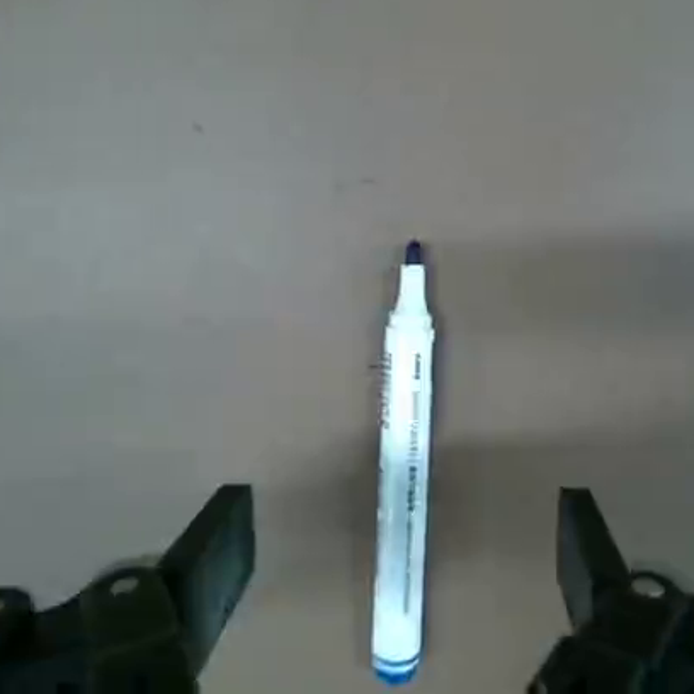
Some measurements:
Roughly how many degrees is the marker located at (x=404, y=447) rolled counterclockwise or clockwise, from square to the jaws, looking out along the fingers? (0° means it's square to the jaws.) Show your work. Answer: Ends: upper (x=413, y=242); lower (x=394, y=683)
Axis, lower to upper (right, down, forward): [0.04, -1.00, -0.09]
Fingers: [0.16, -0.20, 0.97]
Result: 3 degrees clockwise.
